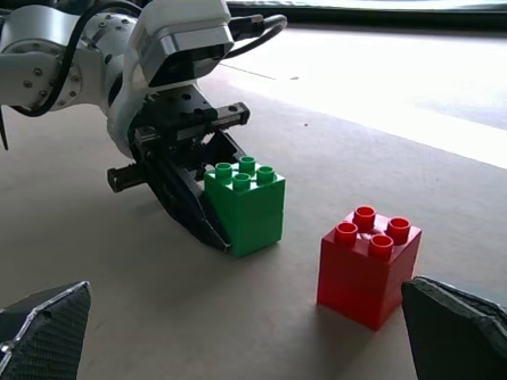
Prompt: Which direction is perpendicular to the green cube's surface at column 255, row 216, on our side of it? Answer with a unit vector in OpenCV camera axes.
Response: [0.46, 0.39, -0.80]

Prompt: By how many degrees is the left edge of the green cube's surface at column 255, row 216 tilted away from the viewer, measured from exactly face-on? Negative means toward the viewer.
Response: -31

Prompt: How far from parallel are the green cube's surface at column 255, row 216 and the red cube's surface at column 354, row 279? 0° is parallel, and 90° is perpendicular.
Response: 66°.

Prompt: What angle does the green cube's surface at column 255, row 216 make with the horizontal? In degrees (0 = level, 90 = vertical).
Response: 87°.

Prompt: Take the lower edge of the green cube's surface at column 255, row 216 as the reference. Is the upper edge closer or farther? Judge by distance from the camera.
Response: Closer.

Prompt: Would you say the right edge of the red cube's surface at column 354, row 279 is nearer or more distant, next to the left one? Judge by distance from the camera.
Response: Nearer.

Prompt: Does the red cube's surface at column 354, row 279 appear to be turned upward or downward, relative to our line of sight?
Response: Down.

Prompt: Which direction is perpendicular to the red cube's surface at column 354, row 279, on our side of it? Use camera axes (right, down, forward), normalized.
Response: [-0.62, 0.23, -0.75]

